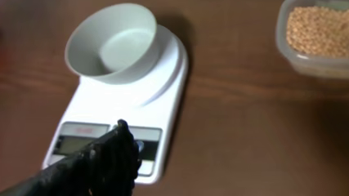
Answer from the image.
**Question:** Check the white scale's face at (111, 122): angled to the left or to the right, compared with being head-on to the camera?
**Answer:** To the left

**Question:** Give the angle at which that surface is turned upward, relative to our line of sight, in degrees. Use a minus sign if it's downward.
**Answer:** 17

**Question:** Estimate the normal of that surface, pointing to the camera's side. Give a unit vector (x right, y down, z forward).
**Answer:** [-0.37, -0.31, -0.88]

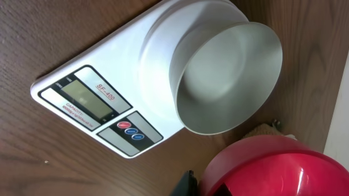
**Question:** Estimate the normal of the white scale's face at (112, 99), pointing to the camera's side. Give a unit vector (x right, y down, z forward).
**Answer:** [0.29, 0.60, -0.75]

